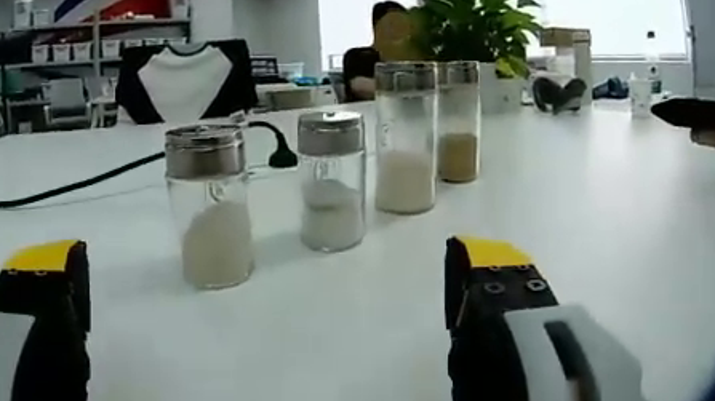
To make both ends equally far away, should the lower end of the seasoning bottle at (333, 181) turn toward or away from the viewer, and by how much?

Turn it toward the viewer by 17 degrees

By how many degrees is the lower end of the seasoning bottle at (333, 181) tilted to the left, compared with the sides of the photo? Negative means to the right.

-2

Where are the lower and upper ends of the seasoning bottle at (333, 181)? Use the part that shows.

(334, 251) and (330, 111)

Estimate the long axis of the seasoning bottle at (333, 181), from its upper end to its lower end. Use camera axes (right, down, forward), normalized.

[0.02, 0.94, 0.34]

